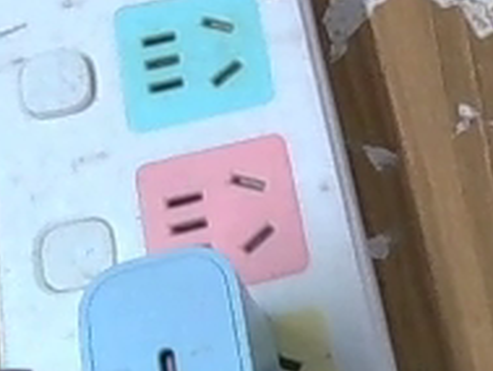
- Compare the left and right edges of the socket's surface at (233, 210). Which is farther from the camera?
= The left edge.
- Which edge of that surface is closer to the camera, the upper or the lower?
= The lower edge.
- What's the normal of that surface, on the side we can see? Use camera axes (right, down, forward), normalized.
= (-0.18, -0.34, -0.92)
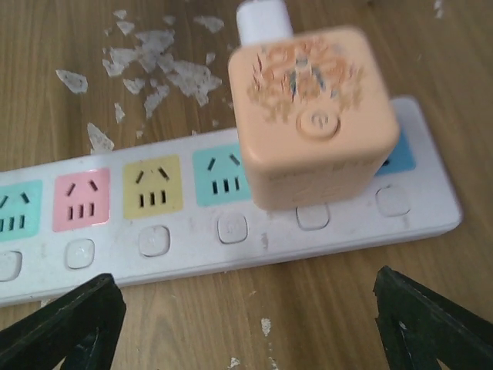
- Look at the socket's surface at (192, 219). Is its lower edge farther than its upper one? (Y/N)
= N
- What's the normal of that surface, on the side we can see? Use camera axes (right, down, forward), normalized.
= (-0.10, -0.32, -0.94)
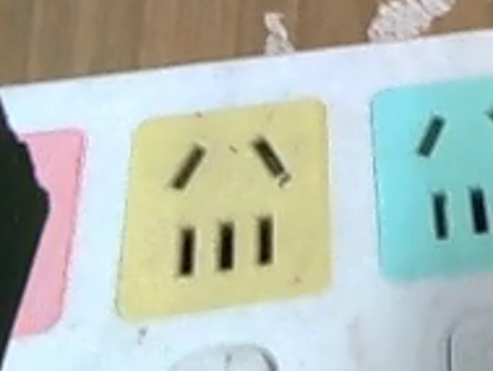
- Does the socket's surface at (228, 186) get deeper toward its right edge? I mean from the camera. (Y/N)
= N
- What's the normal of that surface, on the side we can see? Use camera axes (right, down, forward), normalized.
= (-0.20, -0.40, -0.90)
